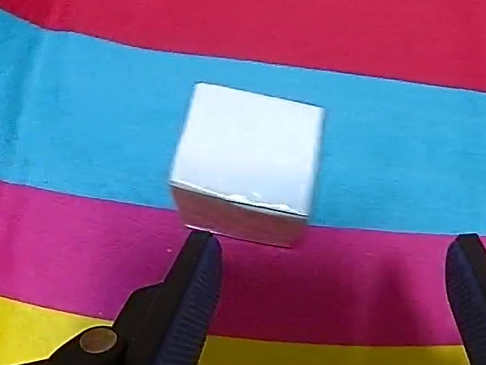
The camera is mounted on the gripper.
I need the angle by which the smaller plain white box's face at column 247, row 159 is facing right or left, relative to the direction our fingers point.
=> 13 deg right
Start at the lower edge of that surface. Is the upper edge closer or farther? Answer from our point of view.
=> farther
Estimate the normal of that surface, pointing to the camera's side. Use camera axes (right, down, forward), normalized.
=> [0.02, -0.28, -0.96]
